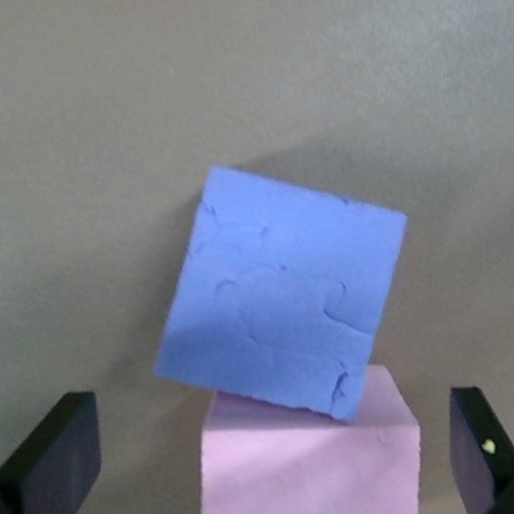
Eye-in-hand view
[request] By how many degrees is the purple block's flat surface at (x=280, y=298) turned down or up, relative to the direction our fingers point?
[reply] 4 degrees up.
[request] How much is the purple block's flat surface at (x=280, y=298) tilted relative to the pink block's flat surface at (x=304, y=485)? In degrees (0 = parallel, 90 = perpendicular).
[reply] 5 degrees.
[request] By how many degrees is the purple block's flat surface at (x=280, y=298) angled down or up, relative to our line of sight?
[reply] 13 degrees down.
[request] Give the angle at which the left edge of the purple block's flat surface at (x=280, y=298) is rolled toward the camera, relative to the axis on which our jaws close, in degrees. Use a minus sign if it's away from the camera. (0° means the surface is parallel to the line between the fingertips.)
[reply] 4
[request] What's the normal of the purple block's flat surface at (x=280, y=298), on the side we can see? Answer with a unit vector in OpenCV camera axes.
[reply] (-0.02, 0.17, -0.99)
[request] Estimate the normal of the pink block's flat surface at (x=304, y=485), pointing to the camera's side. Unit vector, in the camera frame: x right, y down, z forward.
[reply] (0.01, 0.09, -1.00)
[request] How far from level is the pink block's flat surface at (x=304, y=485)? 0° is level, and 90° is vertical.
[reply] 3 degrees.
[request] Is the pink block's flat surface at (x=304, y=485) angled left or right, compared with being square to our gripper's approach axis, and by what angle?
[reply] 6 degrees right.
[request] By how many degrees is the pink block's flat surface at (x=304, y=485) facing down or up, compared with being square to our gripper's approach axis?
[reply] 9 degrees up.
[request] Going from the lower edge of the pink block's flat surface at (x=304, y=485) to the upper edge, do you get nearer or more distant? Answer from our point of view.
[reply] Nearer.
